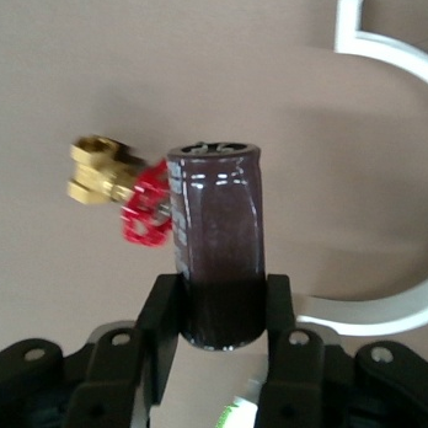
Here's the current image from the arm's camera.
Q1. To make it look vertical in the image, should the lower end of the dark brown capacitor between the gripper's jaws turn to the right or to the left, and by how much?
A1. turn it to the left by 7 degrees

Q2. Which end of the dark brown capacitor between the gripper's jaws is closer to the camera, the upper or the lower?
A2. the upper end

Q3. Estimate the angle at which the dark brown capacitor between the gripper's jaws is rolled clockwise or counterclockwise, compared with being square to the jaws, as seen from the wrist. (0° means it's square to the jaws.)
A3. counterclockwise by 5 degrees

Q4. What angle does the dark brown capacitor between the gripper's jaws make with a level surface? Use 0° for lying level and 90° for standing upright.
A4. 2 degrees

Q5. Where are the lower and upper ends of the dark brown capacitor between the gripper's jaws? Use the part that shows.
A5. (x=233, y=348) and (x=207, y=142)

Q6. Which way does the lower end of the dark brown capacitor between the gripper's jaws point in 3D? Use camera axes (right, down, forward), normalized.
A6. x=0.12, y=0.92, z=0.37

